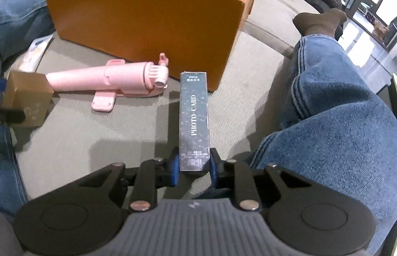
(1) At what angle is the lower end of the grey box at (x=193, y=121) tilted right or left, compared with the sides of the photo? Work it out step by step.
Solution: Ends: lower (x=195, y=171); upper (x=192, y=72)
Result: right by 2°
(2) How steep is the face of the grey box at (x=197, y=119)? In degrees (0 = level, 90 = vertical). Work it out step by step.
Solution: Normal (right, down, forward): x=0.00, y=-0.31, z=-0.95
Up: x=0.10, y=-0.39, z=-0.92
Result: 7°
